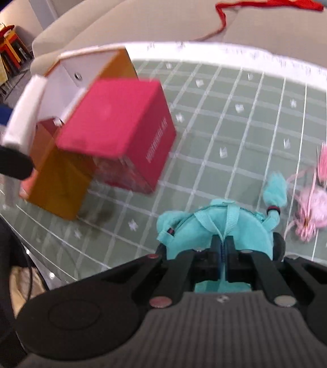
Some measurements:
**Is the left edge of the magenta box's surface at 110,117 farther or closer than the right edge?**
Farther.

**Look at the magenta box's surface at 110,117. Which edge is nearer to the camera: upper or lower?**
The lower edge.

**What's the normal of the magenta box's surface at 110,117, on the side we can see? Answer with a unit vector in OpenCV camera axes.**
x=-0.27, y=-0.37, z=-0.89

